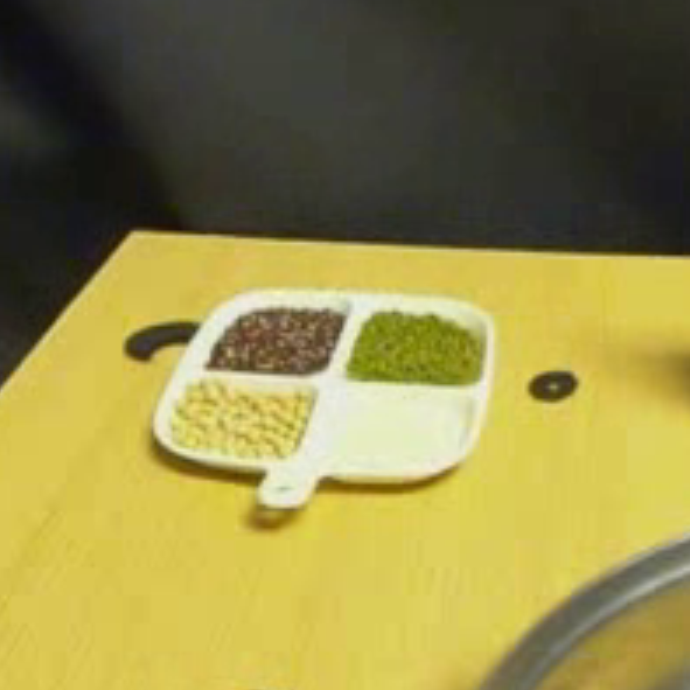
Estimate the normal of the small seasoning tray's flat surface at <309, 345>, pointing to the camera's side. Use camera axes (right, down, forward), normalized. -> x=-0.04, y=-0.81, z=-0.59
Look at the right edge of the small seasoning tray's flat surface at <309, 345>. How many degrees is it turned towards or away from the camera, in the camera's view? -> towards the camera by 6°
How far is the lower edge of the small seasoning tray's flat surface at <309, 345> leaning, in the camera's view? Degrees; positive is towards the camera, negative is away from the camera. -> 54
